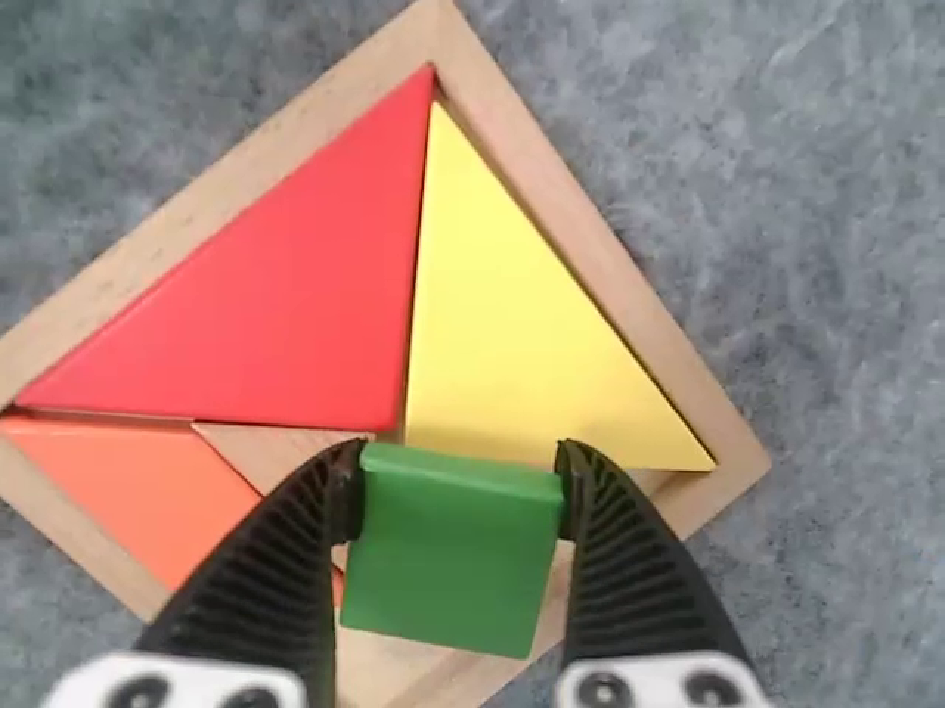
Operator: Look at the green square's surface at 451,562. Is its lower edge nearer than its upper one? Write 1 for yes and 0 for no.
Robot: 0
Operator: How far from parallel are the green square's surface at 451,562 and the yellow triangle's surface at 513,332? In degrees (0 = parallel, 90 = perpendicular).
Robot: 15 degrees
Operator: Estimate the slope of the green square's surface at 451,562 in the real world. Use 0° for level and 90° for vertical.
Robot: 14 degrees
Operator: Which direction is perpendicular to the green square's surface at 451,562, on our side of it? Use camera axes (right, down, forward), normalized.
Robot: x=-0.04, y=0.34, z=-0.94
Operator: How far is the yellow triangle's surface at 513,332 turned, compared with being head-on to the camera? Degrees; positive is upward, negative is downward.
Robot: -9
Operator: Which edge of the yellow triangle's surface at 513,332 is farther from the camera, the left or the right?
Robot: Right
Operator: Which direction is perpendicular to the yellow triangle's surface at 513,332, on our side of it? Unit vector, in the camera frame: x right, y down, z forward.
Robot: x=0.17, y=0.18, z=-0.97
